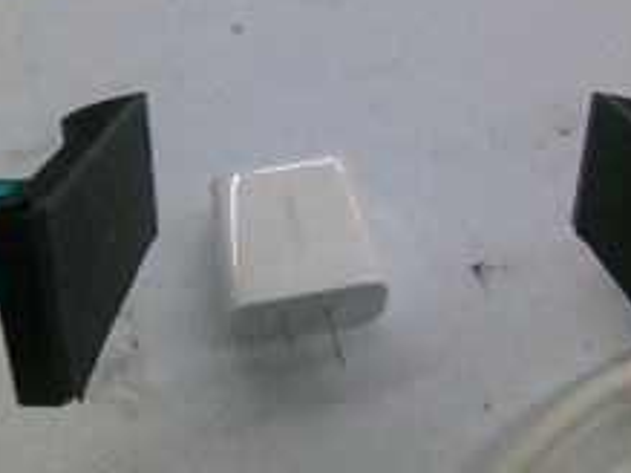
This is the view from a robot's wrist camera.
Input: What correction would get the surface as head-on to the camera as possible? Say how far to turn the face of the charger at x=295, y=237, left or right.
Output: turn it 2 deg right
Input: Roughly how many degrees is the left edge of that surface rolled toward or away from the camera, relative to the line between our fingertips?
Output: 0 deg
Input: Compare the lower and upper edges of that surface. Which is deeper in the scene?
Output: upper
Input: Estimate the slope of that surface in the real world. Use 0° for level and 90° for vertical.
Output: 1 deg
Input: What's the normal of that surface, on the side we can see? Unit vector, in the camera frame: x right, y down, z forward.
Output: [0.00, -0.55, -0.83]
